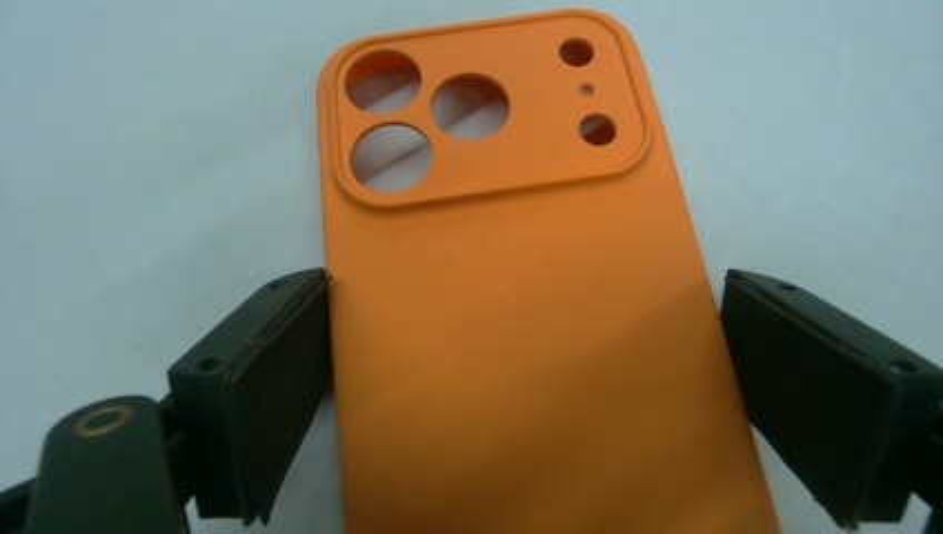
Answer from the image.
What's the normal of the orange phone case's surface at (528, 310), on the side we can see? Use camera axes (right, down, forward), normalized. [-0.02, -0.25, -0.97]
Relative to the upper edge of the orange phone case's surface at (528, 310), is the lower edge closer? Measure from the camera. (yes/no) yes
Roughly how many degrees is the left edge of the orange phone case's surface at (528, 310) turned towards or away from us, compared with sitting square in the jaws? 1° away from us
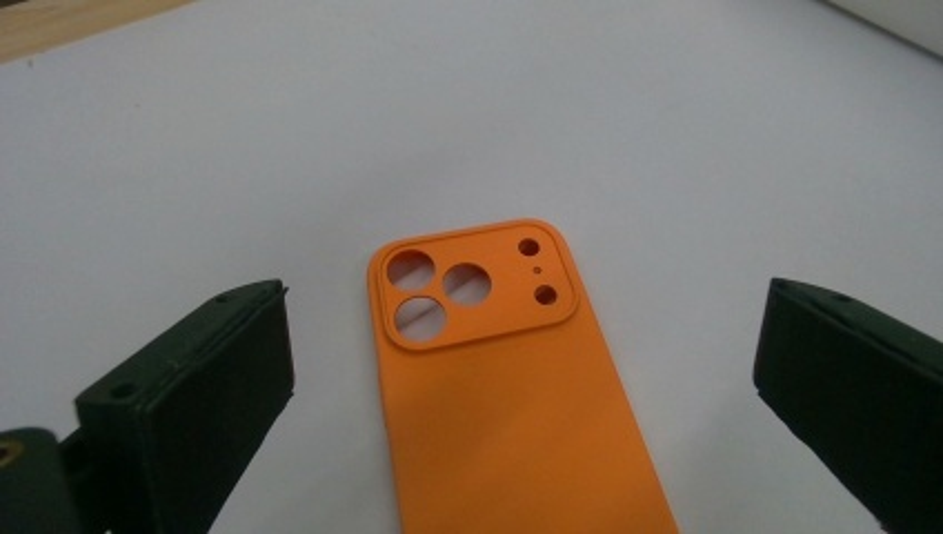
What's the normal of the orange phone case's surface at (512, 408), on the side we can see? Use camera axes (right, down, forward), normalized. [0.03, -0.48, -0.88]
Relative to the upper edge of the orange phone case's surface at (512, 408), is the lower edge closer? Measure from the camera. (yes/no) yes
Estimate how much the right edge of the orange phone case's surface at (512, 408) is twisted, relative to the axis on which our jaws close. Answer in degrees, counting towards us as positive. -2
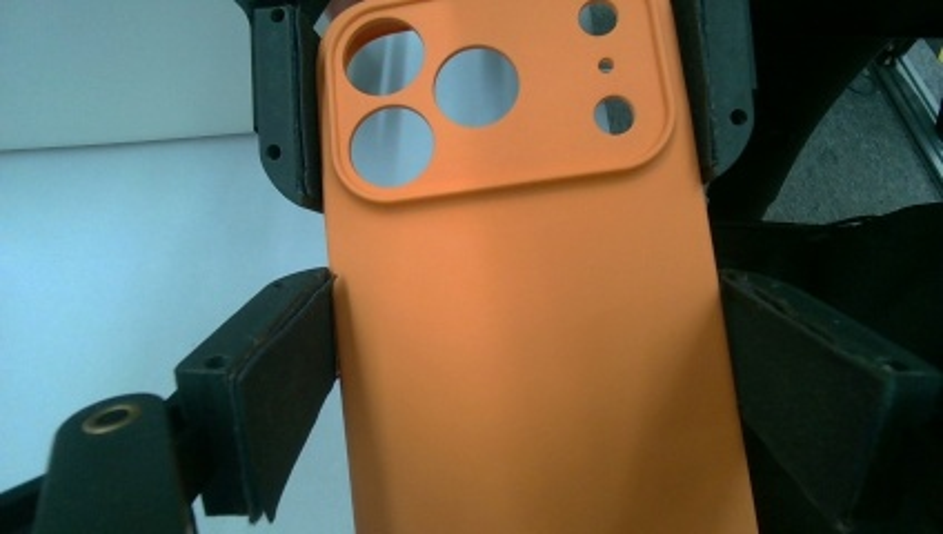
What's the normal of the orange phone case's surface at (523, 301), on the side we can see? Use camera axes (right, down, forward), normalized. [-0.06, -0.09, -0.99]
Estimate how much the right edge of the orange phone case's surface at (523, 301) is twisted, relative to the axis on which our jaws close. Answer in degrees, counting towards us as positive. 3
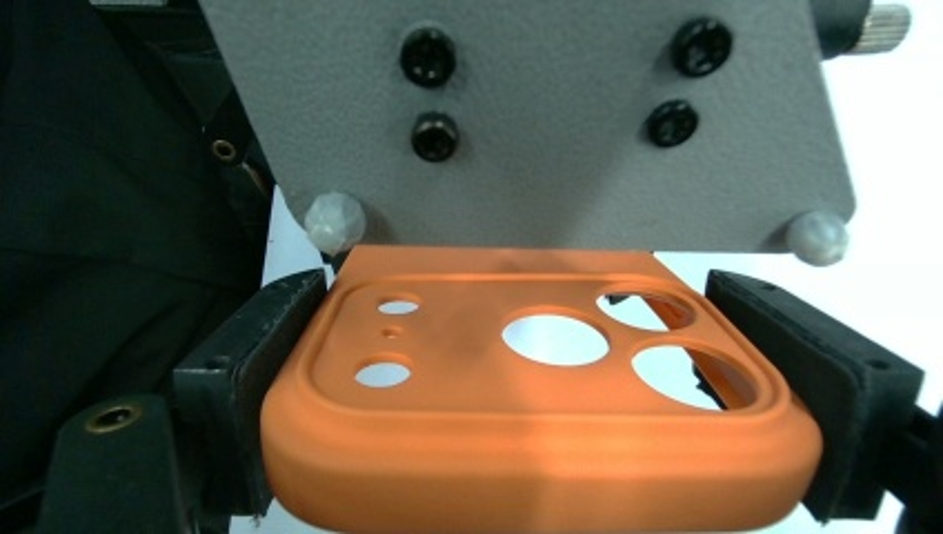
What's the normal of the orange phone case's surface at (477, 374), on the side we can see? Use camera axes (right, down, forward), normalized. [0.00, -0.88, -0.47]
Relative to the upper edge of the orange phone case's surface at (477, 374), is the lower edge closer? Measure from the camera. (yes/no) yes
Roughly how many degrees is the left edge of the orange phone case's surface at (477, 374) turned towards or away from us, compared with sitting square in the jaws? 1° away from us
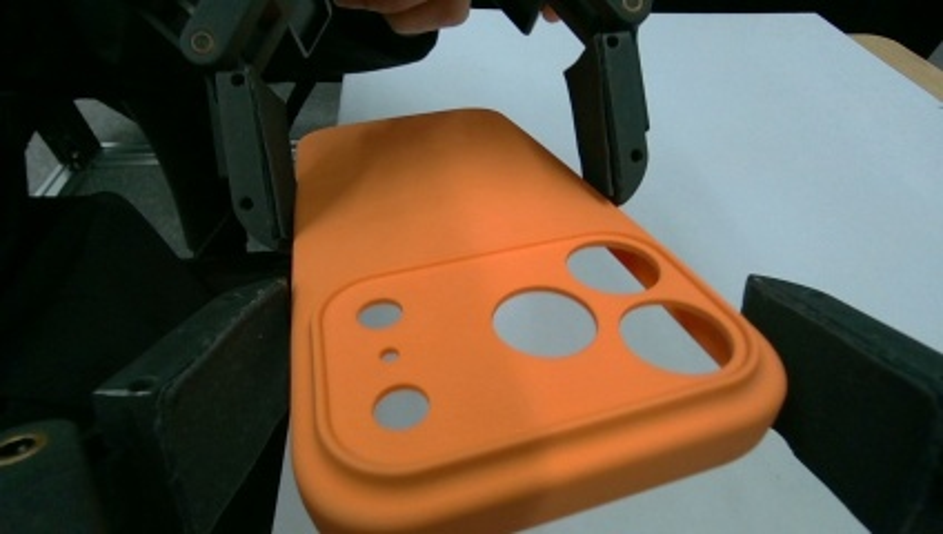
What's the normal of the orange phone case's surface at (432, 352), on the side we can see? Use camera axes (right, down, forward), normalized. [-0.04, -0.81, -0.58]
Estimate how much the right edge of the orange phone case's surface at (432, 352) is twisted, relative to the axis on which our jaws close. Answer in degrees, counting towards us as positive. 3
